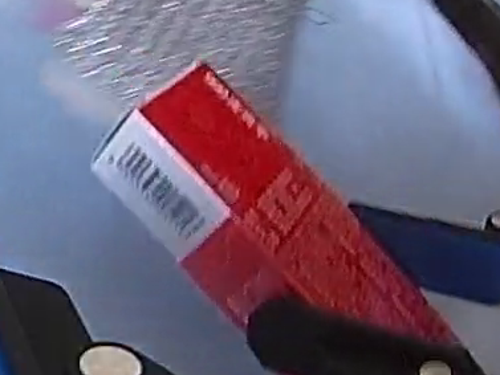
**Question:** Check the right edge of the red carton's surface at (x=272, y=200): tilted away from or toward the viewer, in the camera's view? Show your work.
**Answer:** Normal (right, down, forward): [0.56, -0.53, -0.64]
Result: Away.

